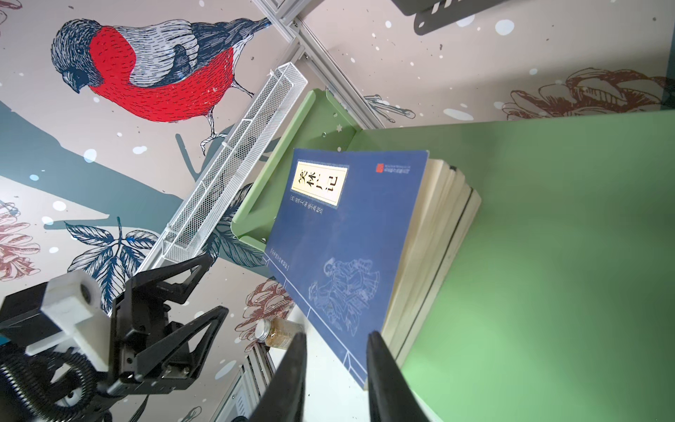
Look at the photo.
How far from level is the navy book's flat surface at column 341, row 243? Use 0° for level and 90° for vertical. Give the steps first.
Normal (right, down, forward): [-0.78, -0.22, -0.59]
Up: [-0.67, -0.46, -0.59]
Result: 15°
